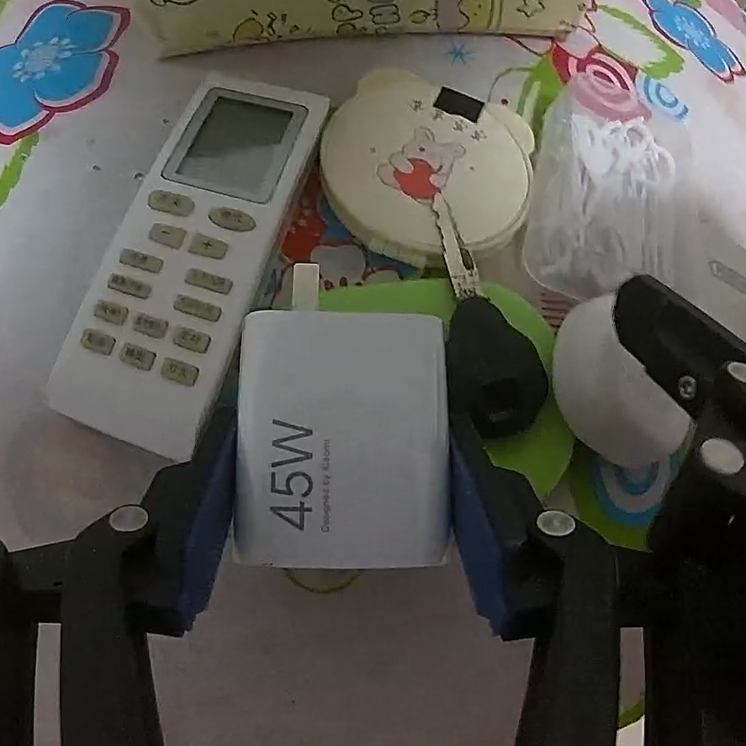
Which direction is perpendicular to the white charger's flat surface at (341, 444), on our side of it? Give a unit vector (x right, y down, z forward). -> [0.08, -0.24, -0.97]
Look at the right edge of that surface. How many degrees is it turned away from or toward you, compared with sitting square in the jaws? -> 0°.
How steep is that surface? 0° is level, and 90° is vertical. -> 3°.
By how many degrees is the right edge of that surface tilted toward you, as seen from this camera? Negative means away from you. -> -2
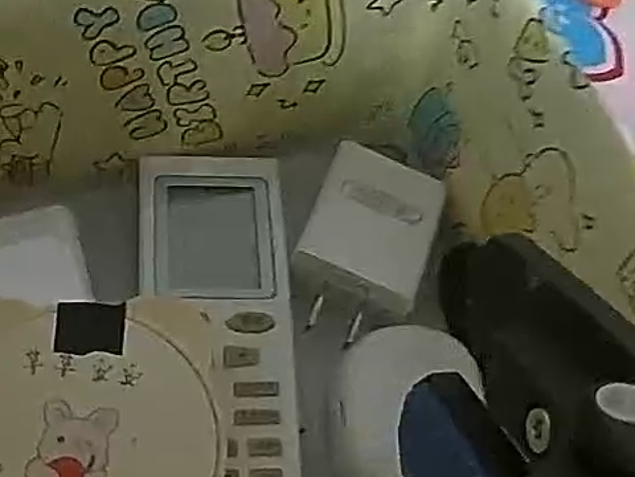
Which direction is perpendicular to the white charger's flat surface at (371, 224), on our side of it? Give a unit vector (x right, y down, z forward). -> [0.22, -0.49, -0.85]
